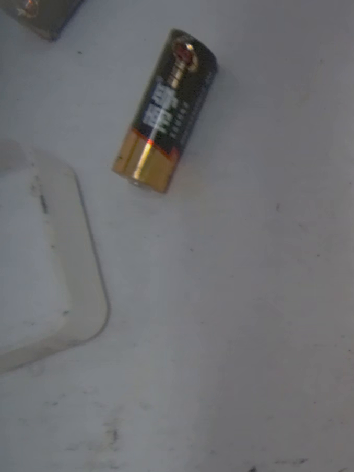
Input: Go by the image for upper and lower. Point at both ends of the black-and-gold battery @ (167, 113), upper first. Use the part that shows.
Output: (198, 40) and (137, 184)
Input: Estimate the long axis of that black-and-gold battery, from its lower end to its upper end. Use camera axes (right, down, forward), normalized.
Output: x=0.36, y=-0.93, z=-0.01
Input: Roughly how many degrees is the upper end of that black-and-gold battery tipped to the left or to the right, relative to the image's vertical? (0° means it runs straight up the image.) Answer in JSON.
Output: {"direction": "right", "degrees": 23}
